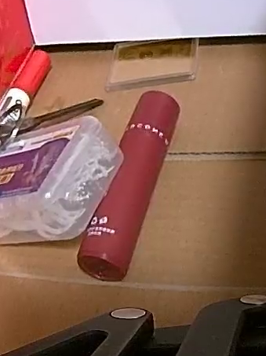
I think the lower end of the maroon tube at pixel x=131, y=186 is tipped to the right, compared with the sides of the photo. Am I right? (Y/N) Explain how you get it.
Ends: lower x=99, y=279; upper x=167, y=93
Result: N
